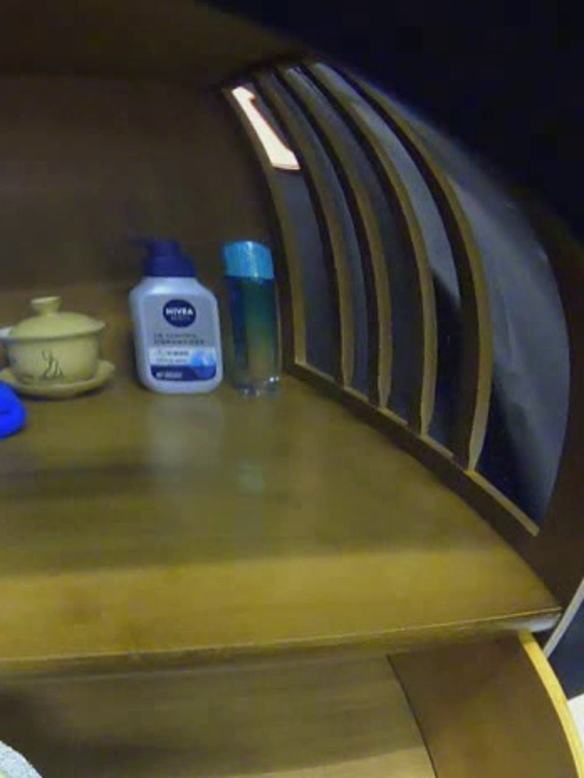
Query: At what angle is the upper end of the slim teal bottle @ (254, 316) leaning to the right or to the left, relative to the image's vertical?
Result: left by 5 deg
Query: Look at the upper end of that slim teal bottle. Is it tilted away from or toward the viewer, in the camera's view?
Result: toward
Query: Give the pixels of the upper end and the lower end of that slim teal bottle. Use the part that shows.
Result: (243, 239) and (257, 395)
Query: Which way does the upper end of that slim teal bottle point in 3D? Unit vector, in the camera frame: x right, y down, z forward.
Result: (0.10, -0.93, -0.35)
